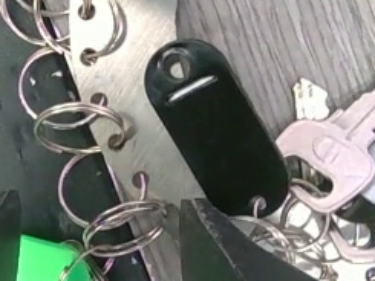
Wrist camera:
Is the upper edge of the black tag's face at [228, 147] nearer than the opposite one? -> Yes
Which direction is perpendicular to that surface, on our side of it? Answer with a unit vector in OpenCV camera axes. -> x=0.00, y=0.26, z=-0.97
